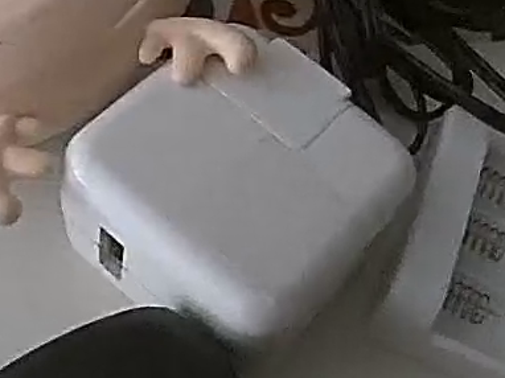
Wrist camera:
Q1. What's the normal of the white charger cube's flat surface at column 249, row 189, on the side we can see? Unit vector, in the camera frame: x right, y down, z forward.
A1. x=0.18, y=-0.47, z=-0.86

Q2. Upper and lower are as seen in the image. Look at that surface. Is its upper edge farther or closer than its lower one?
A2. farther

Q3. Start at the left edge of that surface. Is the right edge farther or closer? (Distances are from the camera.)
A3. farther

